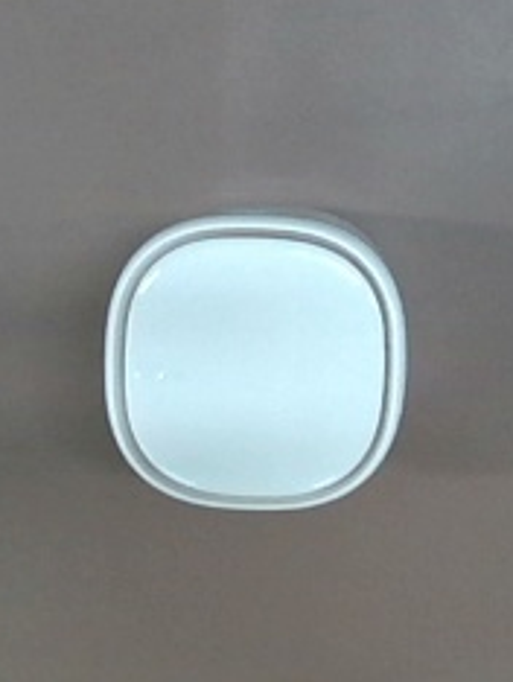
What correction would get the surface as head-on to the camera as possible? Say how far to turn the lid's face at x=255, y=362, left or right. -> Turn it 6° right
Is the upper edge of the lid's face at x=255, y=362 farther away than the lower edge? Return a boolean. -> False
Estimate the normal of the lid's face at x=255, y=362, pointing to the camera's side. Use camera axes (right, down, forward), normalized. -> (-0.10, 0.18, -0.98)
